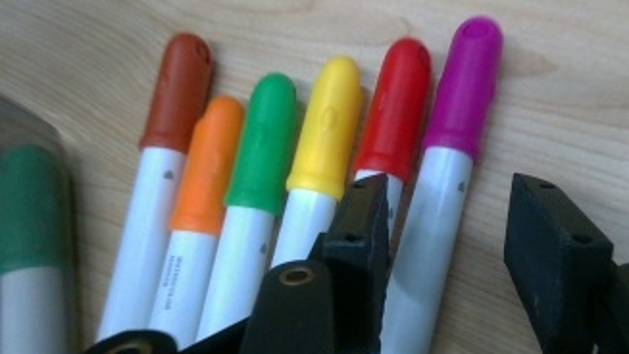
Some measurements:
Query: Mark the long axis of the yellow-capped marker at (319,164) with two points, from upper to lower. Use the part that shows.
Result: (350,59) and (289,268)
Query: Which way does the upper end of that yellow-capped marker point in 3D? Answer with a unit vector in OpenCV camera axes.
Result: x=0.27, y=-0.94, z=0.19
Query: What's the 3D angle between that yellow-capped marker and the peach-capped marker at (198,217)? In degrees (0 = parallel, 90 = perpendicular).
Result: 8 deg
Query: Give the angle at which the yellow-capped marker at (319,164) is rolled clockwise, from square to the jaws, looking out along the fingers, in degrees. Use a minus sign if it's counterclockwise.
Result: 15
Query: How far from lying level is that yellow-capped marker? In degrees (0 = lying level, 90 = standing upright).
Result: 2 deg
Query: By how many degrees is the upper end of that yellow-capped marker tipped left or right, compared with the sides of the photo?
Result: Right by 16 deg
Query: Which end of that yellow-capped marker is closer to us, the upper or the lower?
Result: Lower
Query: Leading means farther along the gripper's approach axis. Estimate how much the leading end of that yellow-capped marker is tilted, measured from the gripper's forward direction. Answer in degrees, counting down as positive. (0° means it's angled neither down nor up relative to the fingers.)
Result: -60
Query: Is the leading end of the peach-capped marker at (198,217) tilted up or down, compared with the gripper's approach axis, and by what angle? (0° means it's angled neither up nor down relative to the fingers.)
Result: Up by 58 deg
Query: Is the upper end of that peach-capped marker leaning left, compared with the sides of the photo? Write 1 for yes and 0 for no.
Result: 0
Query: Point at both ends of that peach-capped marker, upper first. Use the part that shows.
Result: (224,96) and (170,348)
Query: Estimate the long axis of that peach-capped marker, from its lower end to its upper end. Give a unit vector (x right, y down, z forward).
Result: x=0.15, y=-0.96, z=0.25
